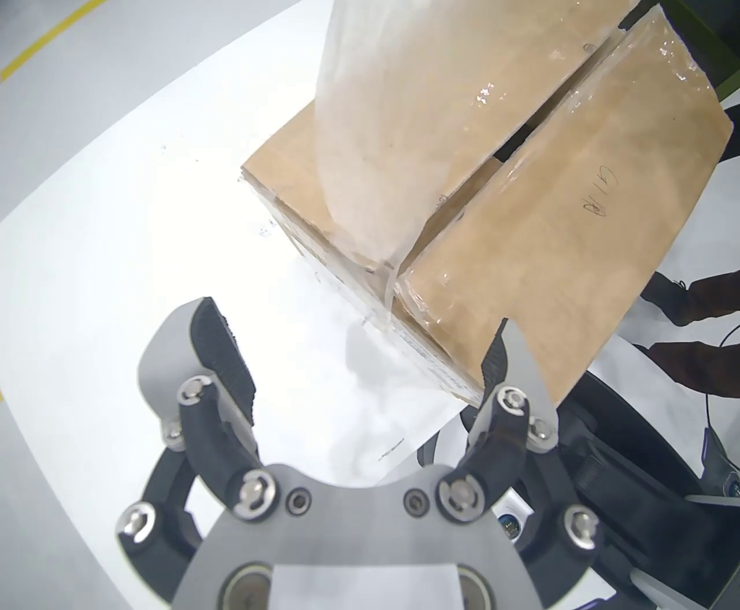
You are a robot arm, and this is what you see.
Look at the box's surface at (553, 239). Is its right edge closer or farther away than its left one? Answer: farther away
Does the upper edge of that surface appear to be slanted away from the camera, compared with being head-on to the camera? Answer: yep
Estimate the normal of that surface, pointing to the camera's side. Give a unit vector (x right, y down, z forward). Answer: (0.08, -0.14, -0.99)
